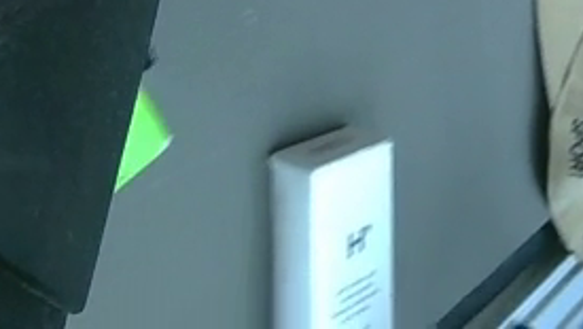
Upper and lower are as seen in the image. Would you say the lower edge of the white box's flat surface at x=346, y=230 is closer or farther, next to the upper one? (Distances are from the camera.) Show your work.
Normal (right, down, forward): (0.60, 0.28, -0.75)
Result: farther
